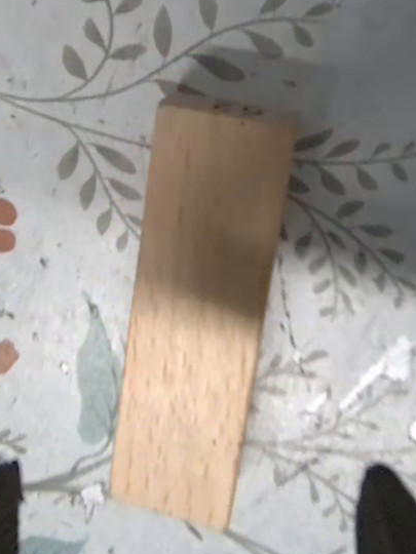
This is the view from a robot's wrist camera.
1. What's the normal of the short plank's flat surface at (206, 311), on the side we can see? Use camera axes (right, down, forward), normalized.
[-0.19, 0.36, -0.91]
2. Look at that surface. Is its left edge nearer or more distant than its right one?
more distant
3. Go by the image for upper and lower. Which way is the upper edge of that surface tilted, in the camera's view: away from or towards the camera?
towards
